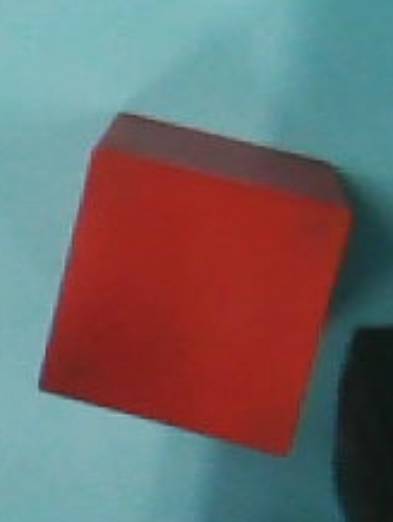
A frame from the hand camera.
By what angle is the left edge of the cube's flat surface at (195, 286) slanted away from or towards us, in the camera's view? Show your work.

Normal (right, down, forward): [0.00, 0.23, -0.97]
Result: 0 degrees

